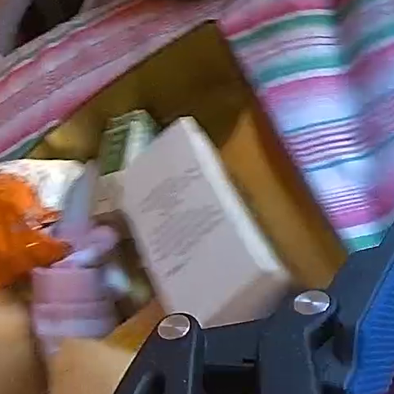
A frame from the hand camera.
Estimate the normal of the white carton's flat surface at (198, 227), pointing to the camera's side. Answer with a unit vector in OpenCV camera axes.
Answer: [-0.53, -0.44, -0.73]
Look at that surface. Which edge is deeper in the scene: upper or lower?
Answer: upper
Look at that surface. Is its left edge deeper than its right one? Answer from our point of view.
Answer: yes
